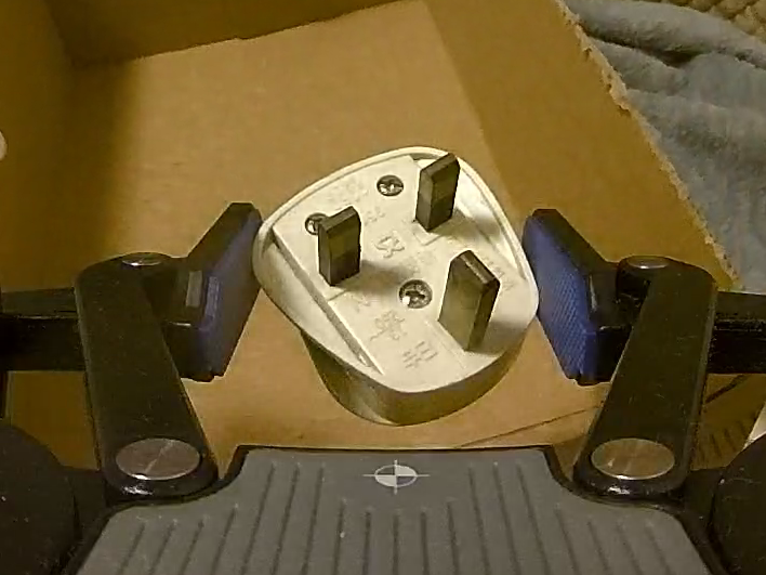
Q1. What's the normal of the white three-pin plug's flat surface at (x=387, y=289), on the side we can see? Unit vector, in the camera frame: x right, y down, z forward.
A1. (-0.04, -0.53, -0.85)

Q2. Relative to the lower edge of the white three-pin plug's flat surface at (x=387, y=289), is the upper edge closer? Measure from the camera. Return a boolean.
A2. False

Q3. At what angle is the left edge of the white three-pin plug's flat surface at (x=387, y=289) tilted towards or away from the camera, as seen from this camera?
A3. 3 deg away.

